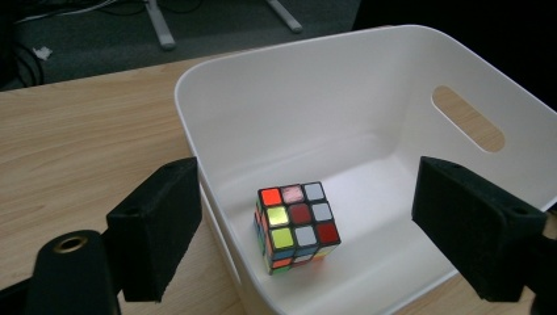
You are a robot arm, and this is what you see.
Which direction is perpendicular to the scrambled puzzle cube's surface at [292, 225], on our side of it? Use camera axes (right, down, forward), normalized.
x=0.12, y=-0.57, z=-0.81
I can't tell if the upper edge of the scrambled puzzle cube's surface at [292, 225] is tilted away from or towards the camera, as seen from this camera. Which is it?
Away
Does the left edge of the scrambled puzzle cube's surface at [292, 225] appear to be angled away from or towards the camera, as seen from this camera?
Towards
